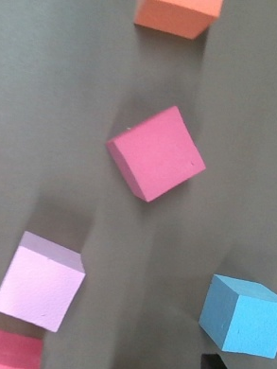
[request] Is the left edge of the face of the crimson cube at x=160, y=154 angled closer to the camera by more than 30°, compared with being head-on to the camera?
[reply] no
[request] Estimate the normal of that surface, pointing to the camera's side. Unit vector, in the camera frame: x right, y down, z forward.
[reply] x=0.18, y=0.12, z=-0.98
